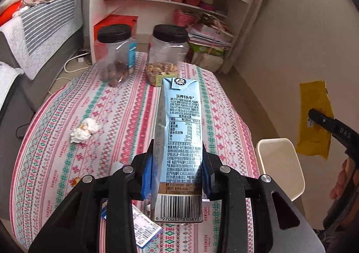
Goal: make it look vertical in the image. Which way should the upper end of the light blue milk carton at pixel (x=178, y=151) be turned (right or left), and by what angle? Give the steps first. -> Ends: upper (x=179, y=78); lower (x=176, y=223)
Result: Turn it left by 1°.
